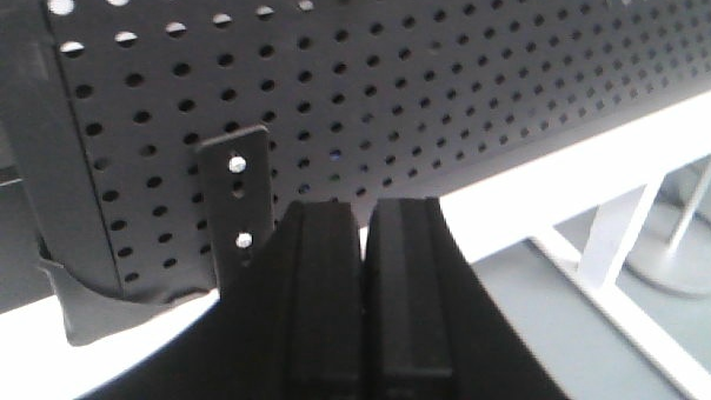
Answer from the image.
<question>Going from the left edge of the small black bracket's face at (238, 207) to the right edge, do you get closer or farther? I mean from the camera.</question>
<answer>Farther.</answer>
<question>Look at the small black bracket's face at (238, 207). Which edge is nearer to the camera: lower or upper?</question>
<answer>Upper.</answer>
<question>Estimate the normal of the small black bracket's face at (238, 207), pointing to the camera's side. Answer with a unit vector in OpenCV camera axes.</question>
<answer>[0.47, 0.63, -0.62]</answer>
